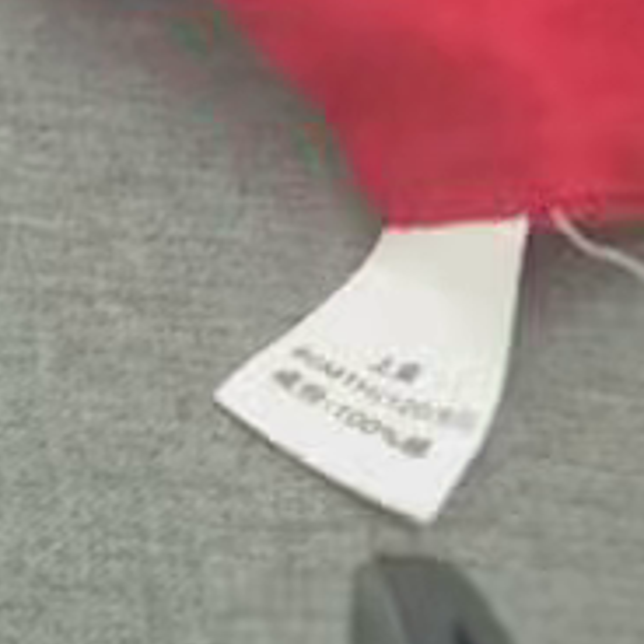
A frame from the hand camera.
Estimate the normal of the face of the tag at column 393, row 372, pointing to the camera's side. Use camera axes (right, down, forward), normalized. (0.22, -0.64, -0.74)
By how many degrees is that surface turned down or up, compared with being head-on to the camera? up by 39 degrees
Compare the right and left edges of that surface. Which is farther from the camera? the right edge
